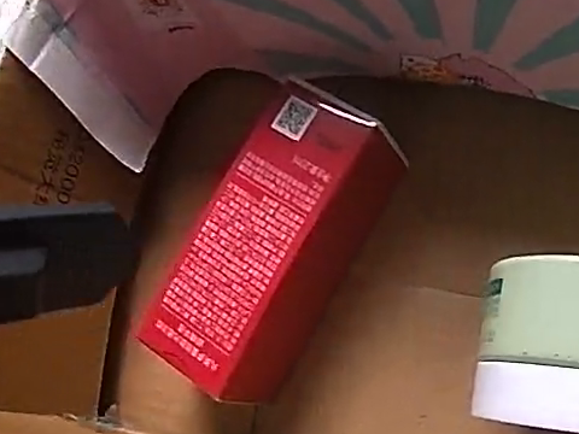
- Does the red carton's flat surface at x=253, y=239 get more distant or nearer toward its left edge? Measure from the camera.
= more distant
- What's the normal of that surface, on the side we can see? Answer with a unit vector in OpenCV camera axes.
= [-0.41, -0.27, -0.87]
